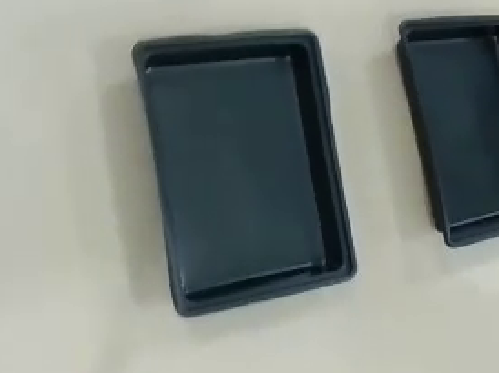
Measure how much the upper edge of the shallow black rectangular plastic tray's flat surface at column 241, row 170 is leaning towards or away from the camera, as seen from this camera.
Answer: Away by 5 degrees
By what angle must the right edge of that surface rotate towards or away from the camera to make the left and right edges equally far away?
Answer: Turn it towards the camera by 17 degrees
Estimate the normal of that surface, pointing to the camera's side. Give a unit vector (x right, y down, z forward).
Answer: x=0.31, y=-0.06, z=-0.95
